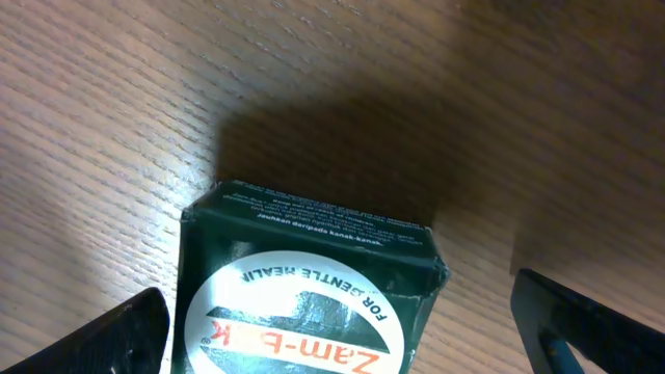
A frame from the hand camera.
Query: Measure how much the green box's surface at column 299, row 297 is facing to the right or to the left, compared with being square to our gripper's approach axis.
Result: left by 2°
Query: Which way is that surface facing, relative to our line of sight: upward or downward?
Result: down
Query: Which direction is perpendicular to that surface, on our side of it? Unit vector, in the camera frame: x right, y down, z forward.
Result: [-0.04, 0.25, -0.97]
